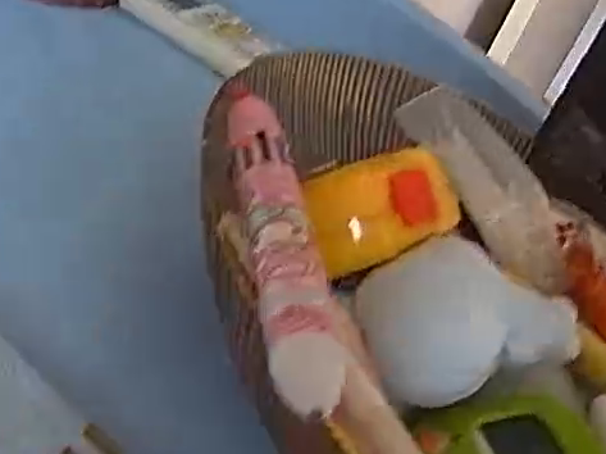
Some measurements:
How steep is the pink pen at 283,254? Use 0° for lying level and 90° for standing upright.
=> 4°
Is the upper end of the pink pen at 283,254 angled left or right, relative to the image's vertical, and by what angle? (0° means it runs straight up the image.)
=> left by 11°
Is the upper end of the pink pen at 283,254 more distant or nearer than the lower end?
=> more distant
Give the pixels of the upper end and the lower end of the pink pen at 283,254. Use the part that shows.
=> 244,92 and 310,419
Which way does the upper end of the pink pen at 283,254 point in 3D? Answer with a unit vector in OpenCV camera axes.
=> x=-0.15, y=-0.70, z=0.69
